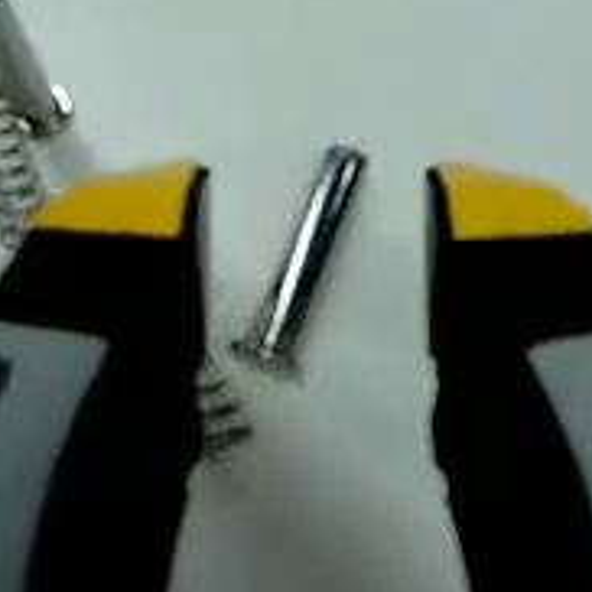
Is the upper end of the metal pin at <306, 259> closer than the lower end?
no
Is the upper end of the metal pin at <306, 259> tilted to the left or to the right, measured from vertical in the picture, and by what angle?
21 degrees to the right
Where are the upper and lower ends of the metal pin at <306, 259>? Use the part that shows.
<348, 147> and <261, 369>
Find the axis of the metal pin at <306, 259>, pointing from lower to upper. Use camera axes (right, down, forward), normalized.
x=0.33, y=-0.89, z=0.31
